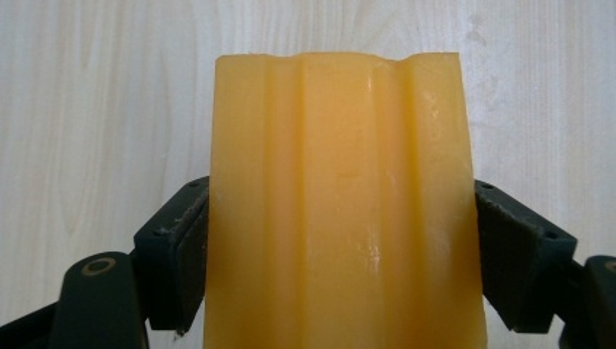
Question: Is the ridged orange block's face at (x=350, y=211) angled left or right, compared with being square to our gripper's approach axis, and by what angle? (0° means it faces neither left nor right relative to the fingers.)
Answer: 0 deg.

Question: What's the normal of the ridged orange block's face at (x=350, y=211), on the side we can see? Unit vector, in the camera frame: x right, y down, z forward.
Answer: (0.00, -0.12, -0.99)

